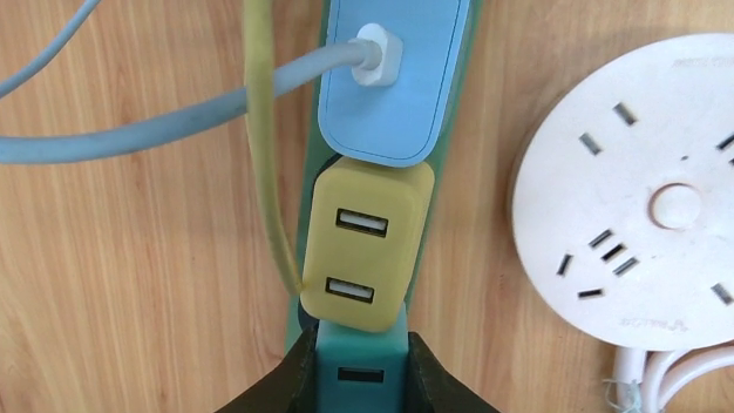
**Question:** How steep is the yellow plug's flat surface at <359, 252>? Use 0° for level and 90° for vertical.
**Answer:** 7°

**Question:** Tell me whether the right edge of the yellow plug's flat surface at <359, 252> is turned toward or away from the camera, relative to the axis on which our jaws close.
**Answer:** Toward

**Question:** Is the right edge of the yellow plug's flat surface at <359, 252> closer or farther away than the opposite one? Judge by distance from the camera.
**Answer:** Closer

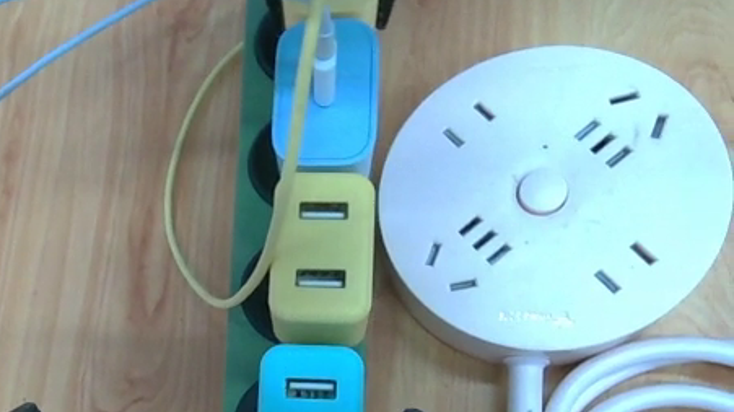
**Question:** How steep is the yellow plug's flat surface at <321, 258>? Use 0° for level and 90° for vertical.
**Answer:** 6°

